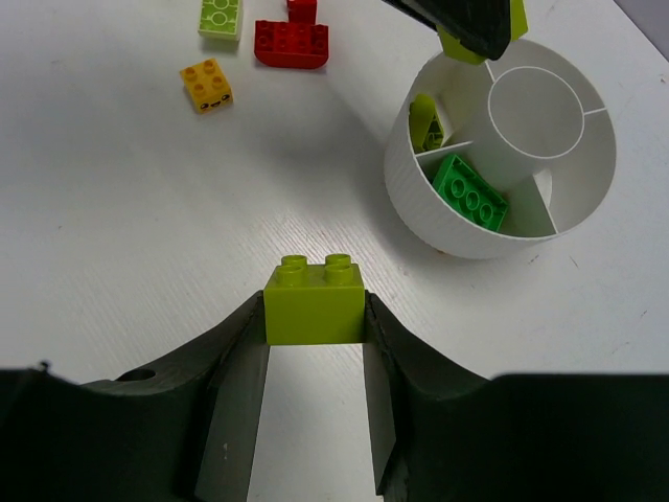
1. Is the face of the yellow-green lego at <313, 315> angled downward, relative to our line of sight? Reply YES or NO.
YES
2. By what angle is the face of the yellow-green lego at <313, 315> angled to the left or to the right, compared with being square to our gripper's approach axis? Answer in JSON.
{"direction": "right", "degrees": 1}
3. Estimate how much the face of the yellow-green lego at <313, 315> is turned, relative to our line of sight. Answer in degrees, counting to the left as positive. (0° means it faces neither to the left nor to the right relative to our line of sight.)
3
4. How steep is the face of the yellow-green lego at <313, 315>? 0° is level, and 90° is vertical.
25°
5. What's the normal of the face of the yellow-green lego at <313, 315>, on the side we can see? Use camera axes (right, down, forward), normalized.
x=0.00, y=0.20, z=-0.98
